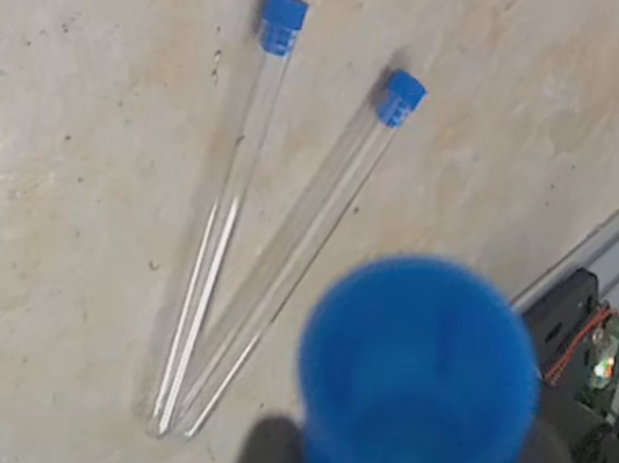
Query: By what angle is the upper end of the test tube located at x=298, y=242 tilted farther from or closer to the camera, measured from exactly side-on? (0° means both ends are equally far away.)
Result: 5 degrees farther from the camera
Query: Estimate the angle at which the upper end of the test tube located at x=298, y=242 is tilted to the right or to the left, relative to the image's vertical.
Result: 32 degrees to the right
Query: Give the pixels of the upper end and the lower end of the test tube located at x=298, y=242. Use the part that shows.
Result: x=406, y=70 and x=178, y=434
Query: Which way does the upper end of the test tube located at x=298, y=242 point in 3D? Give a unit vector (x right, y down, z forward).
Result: (0.57, -0.81, 0.09)
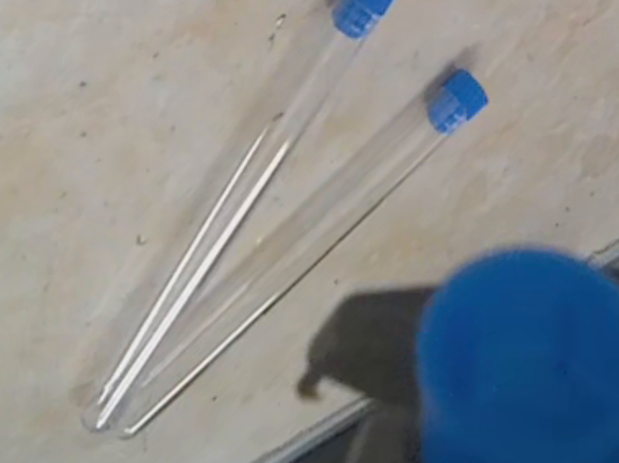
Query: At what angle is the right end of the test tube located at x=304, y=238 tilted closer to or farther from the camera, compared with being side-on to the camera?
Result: 5 degrees farther from the camera
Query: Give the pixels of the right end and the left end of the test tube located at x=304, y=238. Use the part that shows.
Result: x=473, y=74 and x=111, y=424
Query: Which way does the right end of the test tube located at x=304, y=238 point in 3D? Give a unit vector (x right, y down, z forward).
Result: (0.76, -0.65, 0.10)
